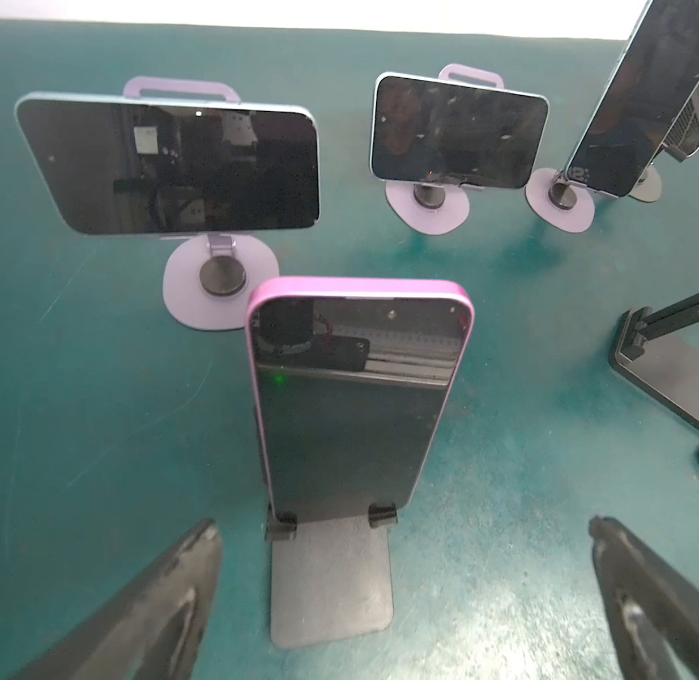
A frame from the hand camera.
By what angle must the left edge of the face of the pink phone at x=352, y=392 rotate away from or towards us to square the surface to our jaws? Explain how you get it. Normal (right, down, forward): [0.07, 0.71, -0.70]
Line between the fingertips: [0.99, 0.00, -0.13]
Result: turn it away from us by 9 deg
